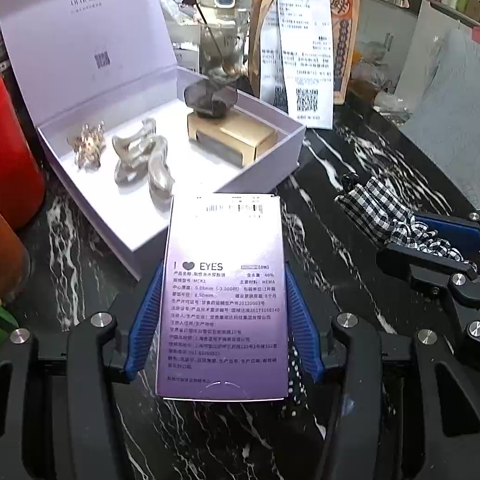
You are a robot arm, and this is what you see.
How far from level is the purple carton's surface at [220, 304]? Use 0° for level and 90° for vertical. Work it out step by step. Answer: Normal (right, down, forward): x=0.07, y=-0.38, z=-0.92
Up: x=0.10, y=-0.54, z=-0.83
Result: 11 deg
